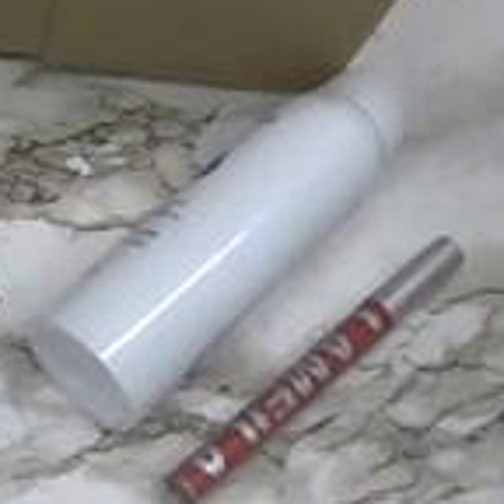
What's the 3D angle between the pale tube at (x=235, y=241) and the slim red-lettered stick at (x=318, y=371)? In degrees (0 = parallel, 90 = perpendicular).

3 degrees

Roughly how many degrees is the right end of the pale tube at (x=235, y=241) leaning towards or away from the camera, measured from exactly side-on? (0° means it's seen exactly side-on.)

30 degrees away

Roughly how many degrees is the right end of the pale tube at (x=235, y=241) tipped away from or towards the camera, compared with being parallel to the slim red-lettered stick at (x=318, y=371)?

1 degree away

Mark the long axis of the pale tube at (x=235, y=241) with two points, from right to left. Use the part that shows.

(x=403, y=89) and (x=65, y=393)

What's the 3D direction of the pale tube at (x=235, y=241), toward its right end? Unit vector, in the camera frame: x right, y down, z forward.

(0.64, -0.59, 0.49)

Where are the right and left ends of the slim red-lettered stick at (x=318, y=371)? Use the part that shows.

(x=458, y=245) and (x=175, y=498)

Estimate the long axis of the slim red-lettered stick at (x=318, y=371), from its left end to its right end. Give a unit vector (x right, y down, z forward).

(0.69, -0.55, 0.47)

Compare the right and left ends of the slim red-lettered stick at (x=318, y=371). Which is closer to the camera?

left

